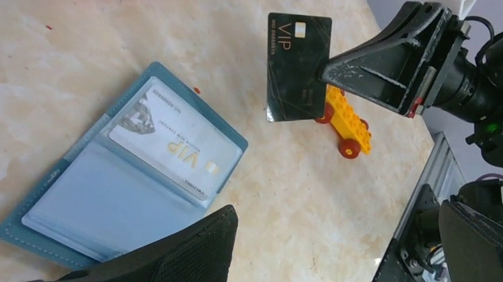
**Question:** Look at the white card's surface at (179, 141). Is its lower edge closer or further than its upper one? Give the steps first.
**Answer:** Normal (right, down, forward): x=0.55, y=-0.16, z=-0.82
Result: Closer.

